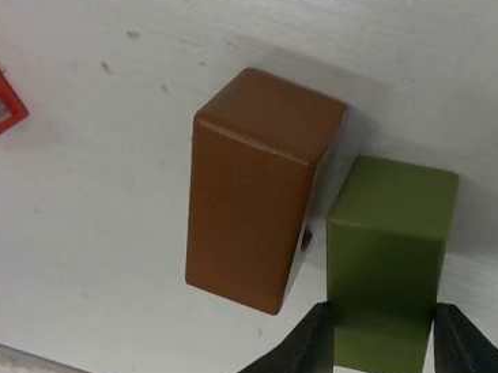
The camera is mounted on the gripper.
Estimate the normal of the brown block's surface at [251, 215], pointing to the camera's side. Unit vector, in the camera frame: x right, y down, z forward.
(-0.40, 0.55, -0.73)
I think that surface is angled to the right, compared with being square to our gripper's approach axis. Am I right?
no
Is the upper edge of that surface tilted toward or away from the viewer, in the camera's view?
toward
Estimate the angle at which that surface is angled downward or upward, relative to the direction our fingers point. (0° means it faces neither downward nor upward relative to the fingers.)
11 degrees up
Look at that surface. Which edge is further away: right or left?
left
